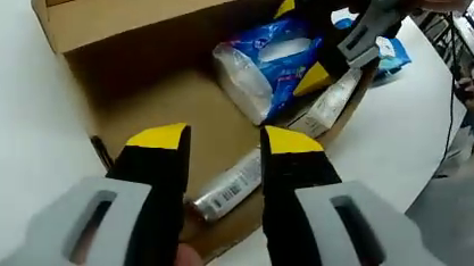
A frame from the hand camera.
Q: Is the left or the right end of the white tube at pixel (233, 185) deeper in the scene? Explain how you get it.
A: Ends: right (265, 153); left (199, 216)
Axis, left to right (right, down, forward): x=0.63, y=-0.59, z=0.50
Result: the right end
